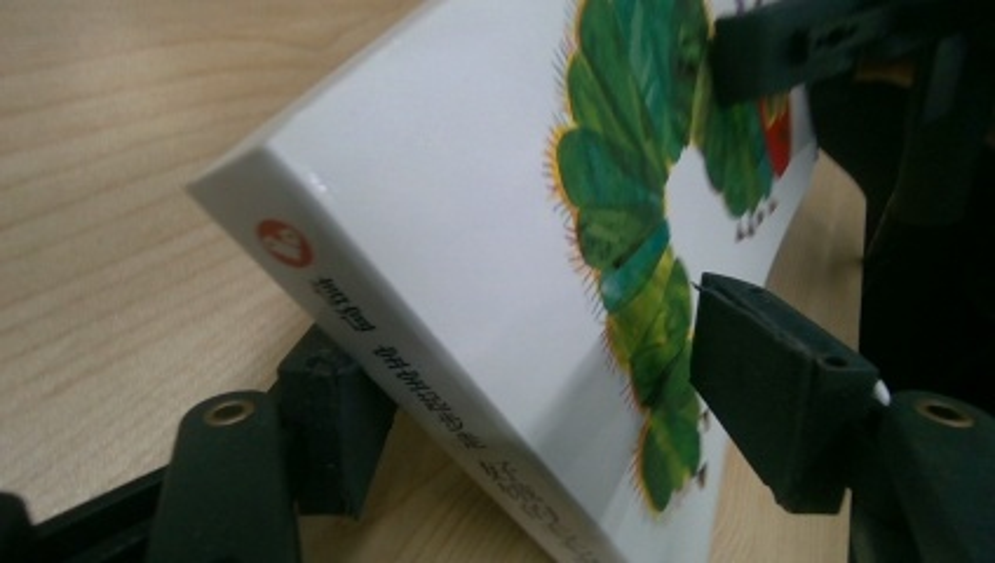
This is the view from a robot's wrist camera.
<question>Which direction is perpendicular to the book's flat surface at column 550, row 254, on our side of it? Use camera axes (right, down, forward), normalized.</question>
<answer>[0.69, -0.06, -0.73]</answer>
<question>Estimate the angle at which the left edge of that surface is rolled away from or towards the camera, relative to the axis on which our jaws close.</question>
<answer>43° towards.</answer>
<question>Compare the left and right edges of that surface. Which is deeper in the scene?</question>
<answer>Right.</answer>
